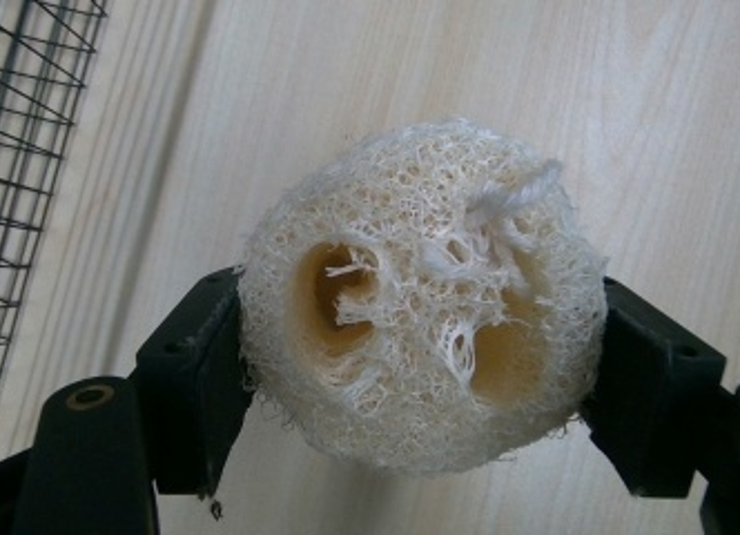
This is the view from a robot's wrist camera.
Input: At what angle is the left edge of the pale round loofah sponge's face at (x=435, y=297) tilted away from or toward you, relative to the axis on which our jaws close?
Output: 3 degrees away
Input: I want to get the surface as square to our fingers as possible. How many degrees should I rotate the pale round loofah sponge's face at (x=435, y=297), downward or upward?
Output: turn it 15 degrees down
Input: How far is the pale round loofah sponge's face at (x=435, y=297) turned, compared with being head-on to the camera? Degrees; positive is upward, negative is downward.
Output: -6
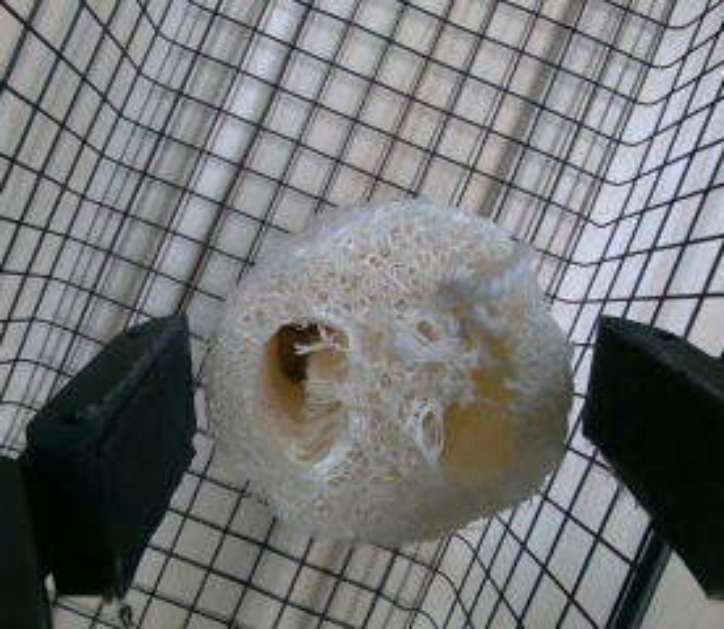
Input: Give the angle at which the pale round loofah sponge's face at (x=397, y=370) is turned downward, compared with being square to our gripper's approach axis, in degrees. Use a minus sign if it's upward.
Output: -2
